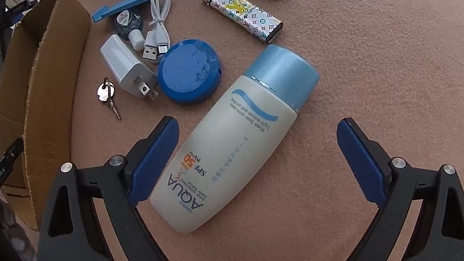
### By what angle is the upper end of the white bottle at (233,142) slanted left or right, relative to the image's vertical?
right by 39 degrees

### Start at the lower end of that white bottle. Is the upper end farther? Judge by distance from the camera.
no

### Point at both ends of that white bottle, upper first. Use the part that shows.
(298,55) and (165,222)

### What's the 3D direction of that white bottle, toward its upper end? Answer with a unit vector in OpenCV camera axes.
[0.61, -0.79, -0.08]

